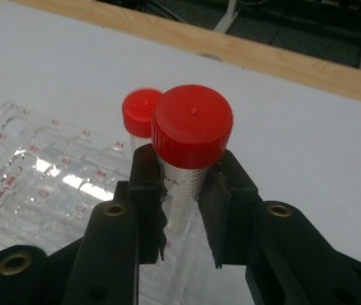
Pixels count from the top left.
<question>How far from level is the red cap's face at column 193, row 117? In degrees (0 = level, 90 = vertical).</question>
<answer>8°.</answer>
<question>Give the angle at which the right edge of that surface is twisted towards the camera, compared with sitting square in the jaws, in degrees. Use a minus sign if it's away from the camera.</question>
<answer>0</answer>
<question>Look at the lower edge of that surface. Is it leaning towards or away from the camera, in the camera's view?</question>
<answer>Towards the camera.</answer>
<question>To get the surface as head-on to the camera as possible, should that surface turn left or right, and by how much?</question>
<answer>Turn it left by 10°.</answer>
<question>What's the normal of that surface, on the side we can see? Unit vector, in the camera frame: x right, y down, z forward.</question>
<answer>(0.10, -0.48, -0.87)</answer>
